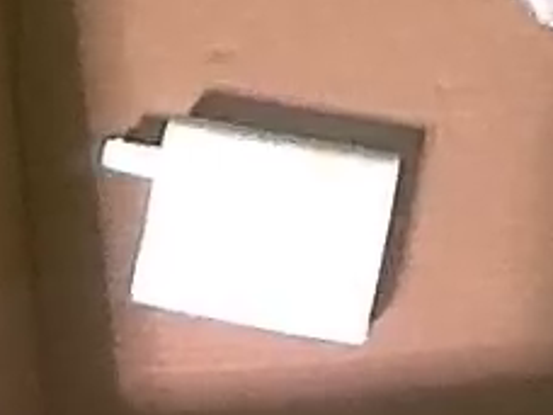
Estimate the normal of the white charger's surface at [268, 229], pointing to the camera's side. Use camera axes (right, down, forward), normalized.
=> (-0.10, 0.10, -0.99)
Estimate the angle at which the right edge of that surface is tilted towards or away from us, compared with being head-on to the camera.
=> 6 deg towards us
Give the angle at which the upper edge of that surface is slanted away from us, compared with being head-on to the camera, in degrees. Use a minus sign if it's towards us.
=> -6
